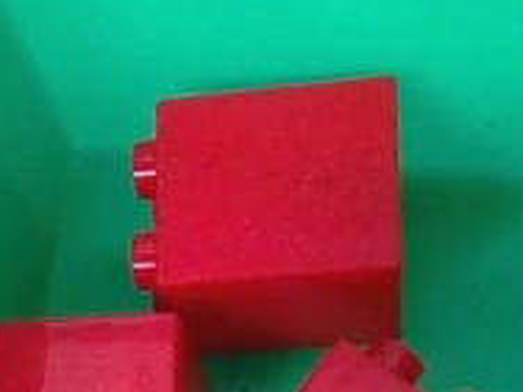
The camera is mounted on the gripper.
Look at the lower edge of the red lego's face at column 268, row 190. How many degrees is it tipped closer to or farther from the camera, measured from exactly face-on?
26° closer
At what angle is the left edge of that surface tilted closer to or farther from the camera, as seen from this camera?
5° farther
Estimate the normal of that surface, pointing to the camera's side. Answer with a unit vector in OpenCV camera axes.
[-0.08, -0.44, -0.90]
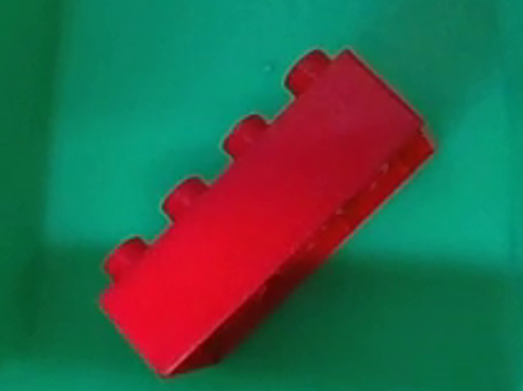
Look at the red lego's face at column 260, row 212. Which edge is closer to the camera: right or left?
right
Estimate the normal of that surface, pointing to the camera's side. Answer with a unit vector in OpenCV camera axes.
[-0.23, -0.08, -0.97]
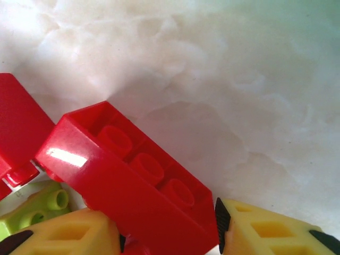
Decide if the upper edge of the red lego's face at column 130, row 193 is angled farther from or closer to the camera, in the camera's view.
closer
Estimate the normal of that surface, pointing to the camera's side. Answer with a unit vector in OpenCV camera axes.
[-0.02, 0.22, -0.97]
